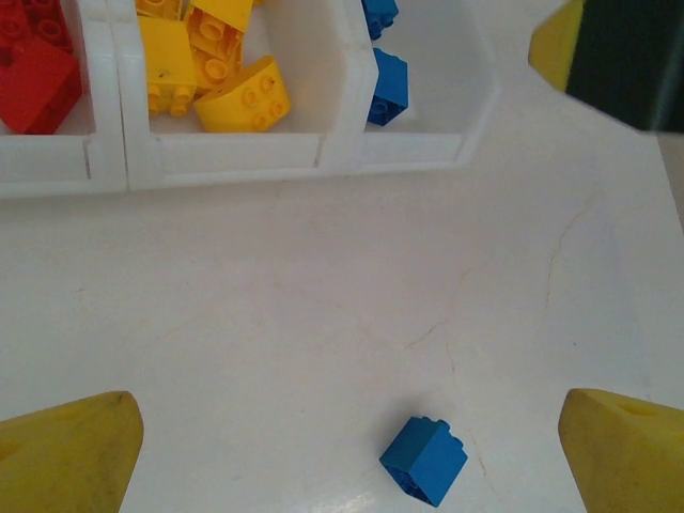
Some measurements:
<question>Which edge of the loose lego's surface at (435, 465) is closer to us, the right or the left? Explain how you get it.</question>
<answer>Normal (right, down, forward): x=0.49, y=-0.20, z=-0.85
Result: Left</answer>
